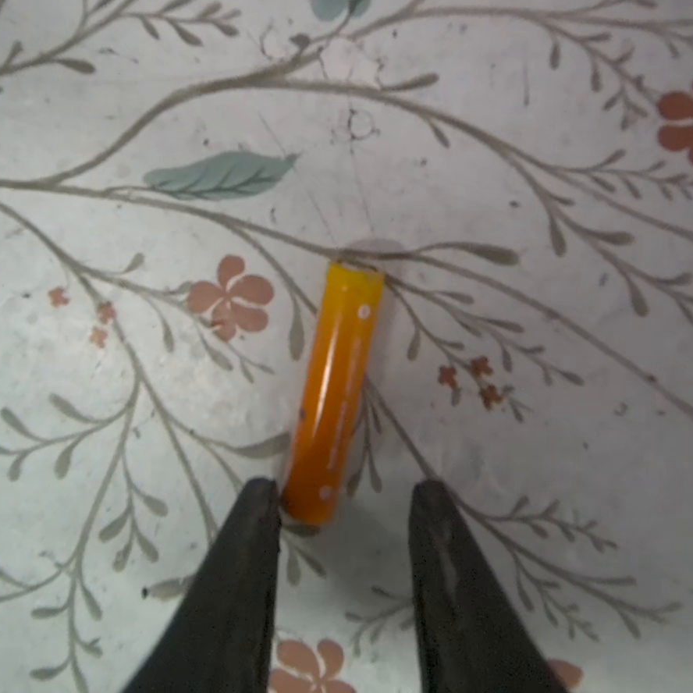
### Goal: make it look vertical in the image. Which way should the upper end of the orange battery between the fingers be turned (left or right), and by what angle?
Turn it 11 deg left

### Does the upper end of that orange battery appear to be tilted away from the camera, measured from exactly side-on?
No

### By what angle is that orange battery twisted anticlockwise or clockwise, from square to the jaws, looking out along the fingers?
12 deg clockwise

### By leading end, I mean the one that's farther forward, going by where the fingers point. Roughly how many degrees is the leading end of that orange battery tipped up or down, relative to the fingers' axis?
67 deg up

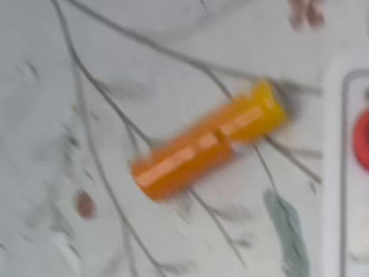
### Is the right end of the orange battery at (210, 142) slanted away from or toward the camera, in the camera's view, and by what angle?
16 deg toward

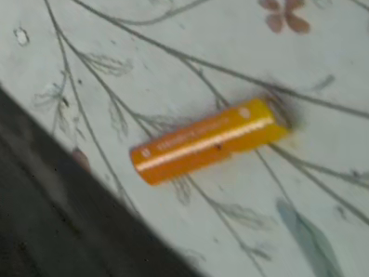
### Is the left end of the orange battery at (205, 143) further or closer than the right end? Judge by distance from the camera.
Further

